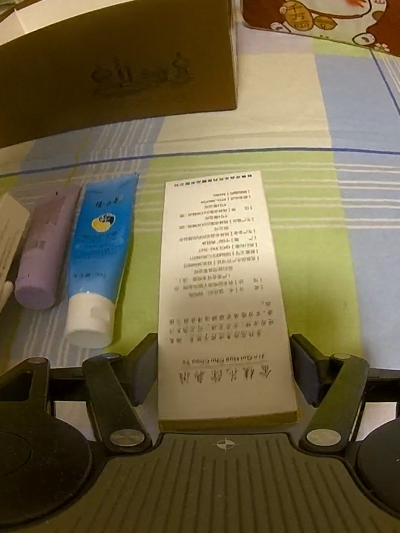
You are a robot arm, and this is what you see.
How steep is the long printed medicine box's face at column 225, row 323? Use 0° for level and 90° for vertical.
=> 4°
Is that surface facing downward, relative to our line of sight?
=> Nope
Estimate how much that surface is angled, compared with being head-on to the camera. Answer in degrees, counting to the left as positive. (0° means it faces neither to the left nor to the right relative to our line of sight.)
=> 8
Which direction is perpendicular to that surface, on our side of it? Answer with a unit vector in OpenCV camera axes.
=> [-0.19, -0.52, -0.83]
